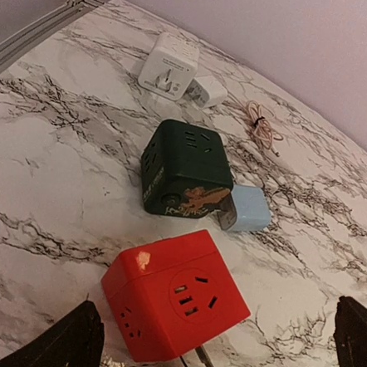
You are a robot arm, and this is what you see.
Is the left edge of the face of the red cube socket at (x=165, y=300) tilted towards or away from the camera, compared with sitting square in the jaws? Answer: towards the camera
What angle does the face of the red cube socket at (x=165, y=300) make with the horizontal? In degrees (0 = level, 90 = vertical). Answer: 1°
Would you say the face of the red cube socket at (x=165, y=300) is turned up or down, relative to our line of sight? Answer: up
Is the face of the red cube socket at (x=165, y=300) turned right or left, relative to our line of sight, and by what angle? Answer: 23° right
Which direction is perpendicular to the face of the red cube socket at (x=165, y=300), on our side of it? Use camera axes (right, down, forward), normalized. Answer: [0.44, -0.54, -0.71]
